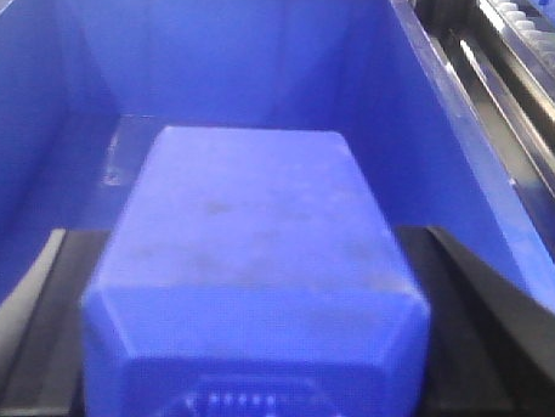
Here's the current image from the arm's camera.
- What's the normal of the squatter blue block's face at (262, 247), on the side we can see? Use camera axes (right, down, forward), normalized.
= x=0.07, y=-0.85, z=-0.53
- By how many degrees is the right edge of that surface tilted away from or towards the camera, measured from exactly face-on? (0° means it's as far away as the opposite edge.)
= 6 degrees away
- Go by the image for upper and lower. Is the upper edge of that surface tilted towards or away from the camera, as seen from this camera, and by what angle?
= 54 degrees away
